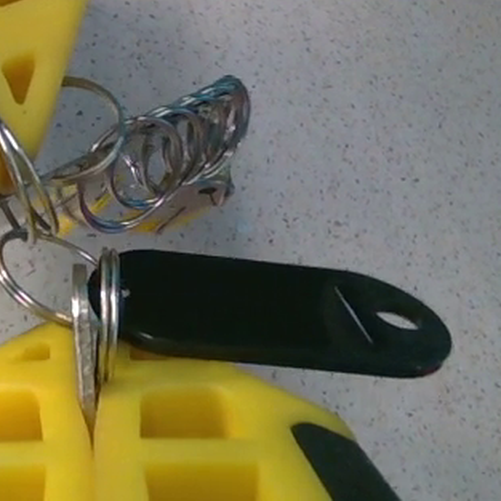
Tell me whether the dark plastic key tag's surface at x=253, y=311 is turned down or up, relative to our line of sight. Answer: up
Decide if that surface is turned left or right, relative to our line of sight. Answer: right
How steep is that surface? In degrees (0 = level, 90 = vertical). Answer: 31°
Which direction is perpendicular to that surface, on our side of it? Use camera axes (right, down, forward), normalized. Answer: [0.28, -0.72, -0.63]
